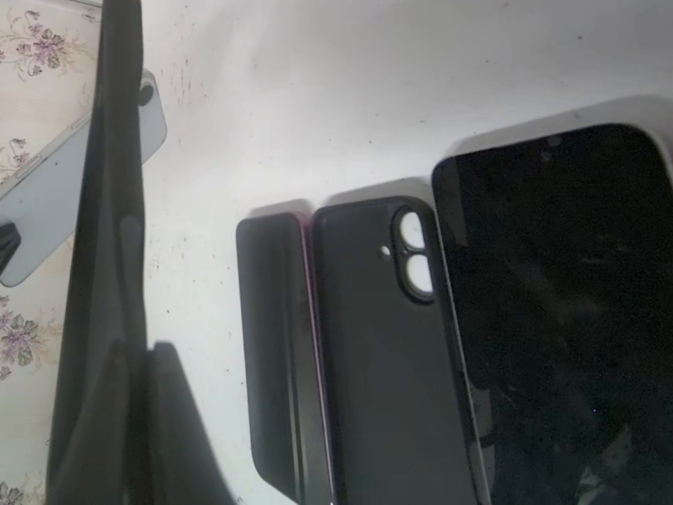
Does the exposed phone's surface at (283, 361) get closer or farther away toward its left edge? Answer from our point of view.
Farther away

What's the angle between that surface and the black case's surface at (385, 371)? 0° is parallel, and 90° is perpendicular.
2 deg

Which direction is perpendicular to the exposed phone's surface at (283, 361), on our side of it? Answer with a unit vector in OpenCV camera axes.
[-0.70, 0.04, -0.71]

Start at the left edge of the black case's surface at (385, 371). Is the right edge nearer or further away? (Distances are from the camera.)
Nearer

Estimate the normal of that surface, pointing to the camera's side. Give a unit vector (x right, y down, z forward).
[-0.70, 0.01, -0.71]

